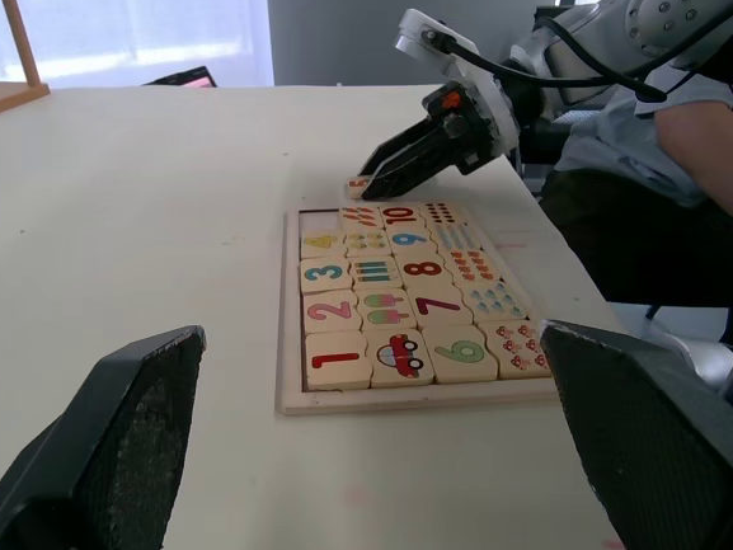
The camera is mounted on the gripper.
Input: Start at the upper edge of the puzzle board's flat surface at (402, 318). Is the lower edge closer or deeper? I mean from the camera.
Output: closer
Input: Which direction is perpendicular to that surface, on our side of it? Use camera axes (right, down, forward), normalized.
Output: x=0.03, y=-0.85, z=-0.52
